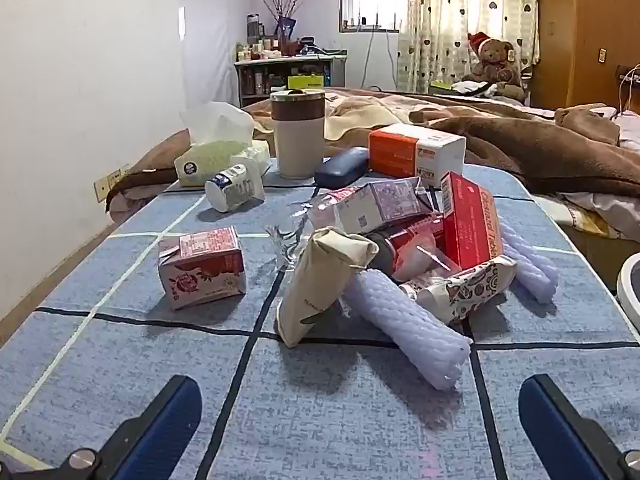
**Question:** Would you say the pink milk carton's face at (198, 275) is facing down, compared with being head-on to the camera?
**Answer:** yes

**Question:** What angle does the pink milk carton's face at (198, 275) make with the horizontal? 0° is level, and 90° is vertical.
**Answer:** 84 degrees

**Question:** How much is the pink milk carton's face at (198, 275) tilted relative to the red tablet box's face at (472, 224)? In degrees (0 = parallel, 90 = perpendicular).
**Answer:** 59 degrees

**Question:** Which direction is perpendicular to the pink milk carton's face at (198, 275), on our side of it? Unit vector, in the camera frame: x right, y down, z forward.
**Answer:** (0.37, 0.51, -0.78)

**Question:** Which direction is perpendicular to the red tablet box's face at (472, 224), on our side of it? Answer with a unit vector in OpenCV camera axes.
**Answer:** (0.37, -0.48, -0.79)

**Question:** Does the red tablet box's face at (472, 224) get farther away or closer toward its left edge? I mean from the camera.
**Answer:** closer

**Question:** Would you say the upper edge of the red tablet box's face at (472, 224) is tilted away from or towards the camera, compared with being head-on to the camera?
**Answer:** away from the camera

